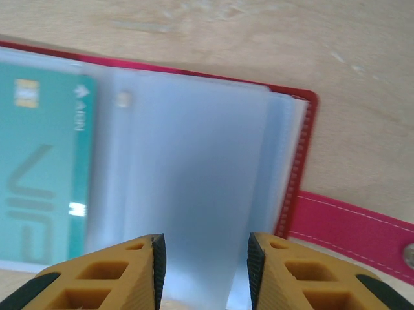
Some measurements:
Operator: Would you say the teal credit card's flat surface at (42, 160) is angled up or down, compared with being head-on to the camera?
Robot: down
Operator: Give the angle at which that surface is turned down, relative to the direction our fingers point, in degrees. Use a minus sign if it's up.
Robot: -17
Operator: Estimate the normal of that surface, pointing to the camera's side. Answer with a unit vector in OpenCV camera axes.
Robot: x=0.00, y=0.18, z=-0.98
